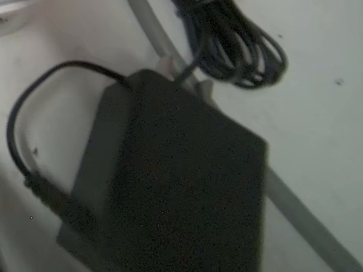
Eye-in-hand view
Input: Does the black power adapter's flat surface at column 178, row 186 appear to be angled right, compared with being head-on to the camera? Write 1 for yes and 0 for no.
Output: 1
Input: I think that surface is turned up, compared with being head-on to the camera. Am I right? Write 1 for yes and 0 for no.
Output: 1
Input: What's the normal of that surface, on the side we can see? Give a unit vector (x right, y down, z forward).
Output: x=0.58, y=-0.21, z=-0.79
